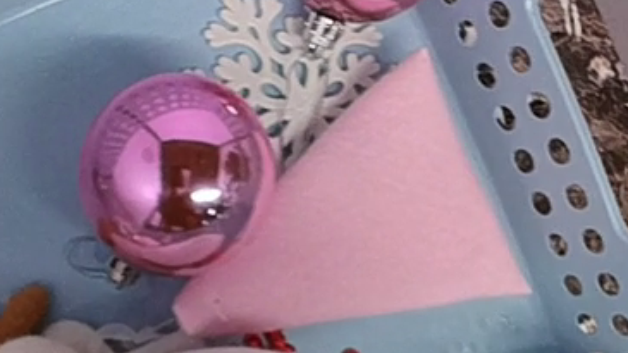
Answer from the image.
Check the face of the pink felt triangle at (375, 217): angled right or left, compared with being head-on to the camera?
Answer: Right
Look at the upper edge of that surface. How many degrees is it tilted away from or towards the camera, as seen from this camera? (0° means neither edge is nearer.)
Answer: Away from the camera by 6 degrees
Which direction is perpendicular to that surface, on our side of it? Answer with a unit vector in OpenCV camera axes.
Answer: [0.30, -0.16, -0.94]
